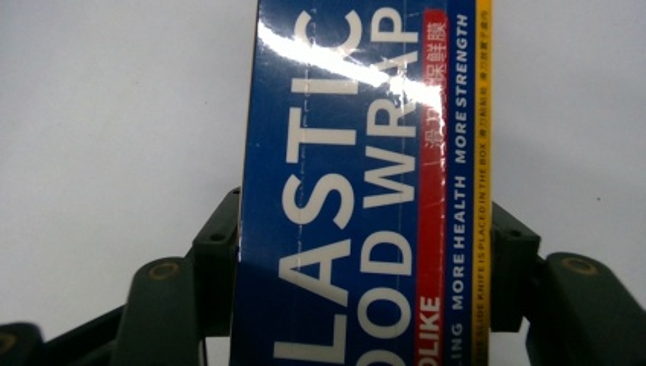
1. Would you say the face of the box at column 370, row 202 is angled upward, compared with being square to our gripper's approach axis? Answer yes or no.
Yes.
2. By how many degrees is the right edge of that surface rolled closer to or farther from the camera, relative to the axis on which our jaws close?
Closer by 3°.
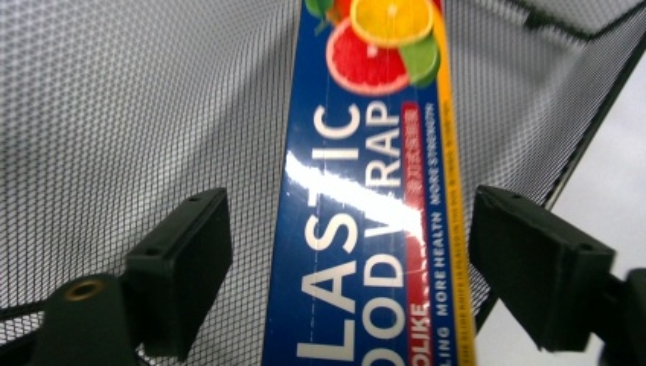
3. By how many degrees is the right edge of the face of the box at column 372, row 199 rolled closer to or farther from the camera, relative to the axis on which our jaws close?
Closer by 5°.
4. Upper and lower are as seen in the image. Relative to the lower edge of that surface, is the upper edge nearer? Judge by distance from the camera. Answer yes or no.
No.
